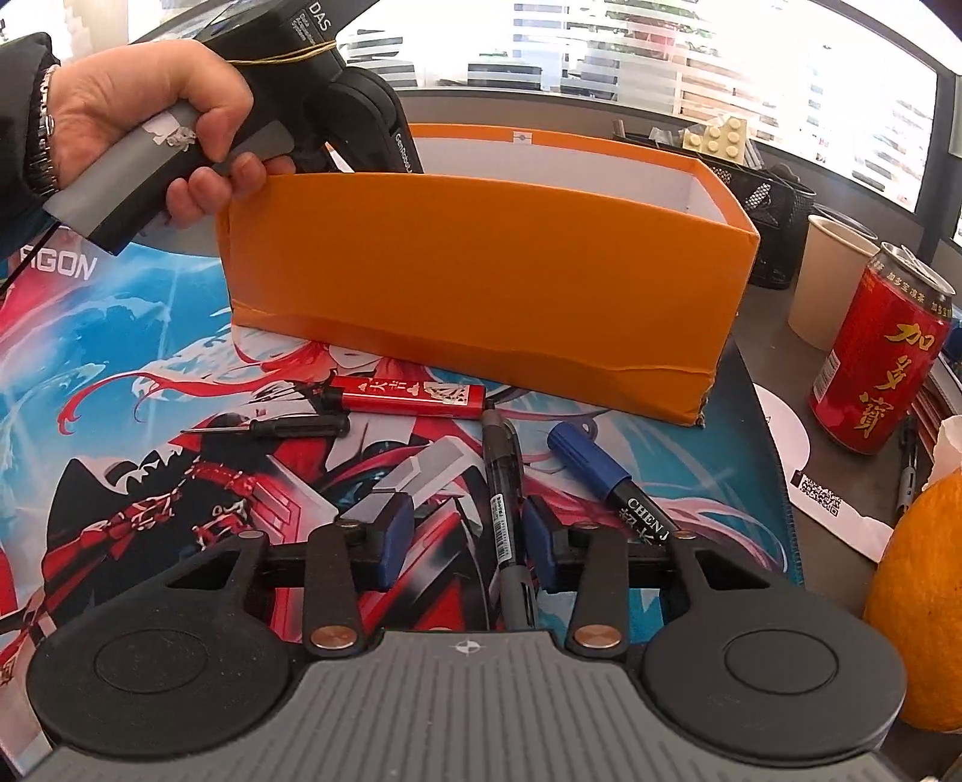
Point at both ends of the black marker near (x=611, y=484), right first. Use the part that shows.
(x=668, y=539) and (x=553, y=428)

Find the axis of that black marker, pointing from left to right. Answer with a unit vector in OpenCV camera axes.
(0.56, 0.56, -0.61)

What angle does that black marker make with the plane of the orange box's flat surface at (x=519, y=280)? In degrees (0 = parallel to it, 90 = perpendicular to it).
38 degrees

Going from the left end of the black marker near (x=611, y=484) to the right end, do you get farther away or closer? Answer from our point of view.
Closer

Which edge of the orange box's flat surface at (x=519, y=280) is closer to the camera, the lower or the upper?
The upper edge

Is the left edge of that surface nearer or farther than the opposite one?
Farther

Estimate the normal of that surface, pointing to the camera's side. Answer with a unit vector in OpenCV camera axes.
(-0.30, 0.60, -0.74)

